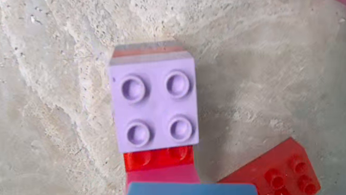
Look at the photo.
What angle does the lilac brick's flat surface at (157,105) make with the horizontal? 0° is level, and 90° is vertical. 2°
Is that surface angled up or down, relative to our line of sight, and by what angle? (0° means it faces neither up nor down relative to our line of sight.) 15° down
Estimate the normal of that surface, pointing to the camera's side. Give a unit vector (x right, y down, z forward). (0.06, 0.23, -0.97)
